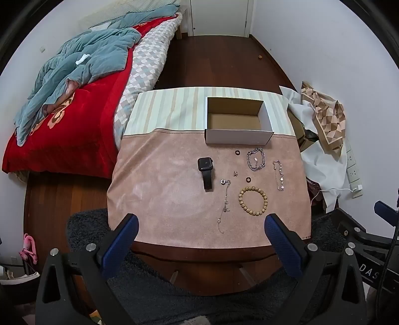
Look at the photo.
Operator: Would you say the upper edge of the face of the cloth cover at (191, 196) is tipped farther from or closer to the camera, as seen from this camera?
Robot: farther
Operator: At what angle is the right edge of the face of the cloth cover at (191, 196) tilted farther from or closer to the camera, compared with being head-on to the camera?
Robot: closer by 5°
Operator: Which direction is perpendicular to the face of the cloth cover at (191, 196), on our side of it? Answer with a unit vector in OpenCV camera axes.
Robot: x=-0.03, y=-0.40, z=-0.91
